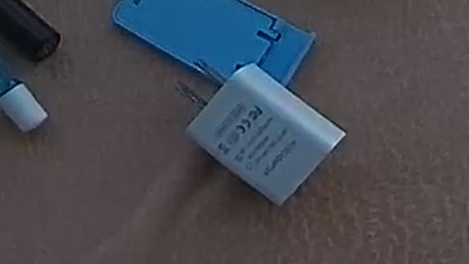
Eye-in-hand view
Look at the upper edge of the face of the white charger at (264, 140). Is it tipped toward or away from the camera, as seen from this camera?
toward
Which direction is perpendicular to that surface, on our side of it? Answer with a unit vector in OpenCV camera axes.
x=-0.31, y=0.22, z=-0.93
